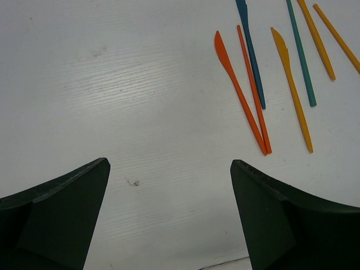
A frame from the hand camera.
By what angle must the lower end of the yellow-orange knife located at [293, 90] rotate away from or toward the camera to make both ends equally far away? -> Turn it 5 deg away from the camera.
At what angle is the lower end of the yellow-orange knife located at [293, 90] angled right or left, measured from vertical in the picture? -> 15 deg right.
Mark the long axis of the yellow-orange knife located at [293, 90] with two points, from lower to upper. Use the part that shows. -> [310, 153] and [275, 25]
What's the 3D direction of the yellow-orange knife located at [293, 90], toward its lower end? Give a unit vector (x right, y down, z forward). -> [0.26, 0.97, -0.03]
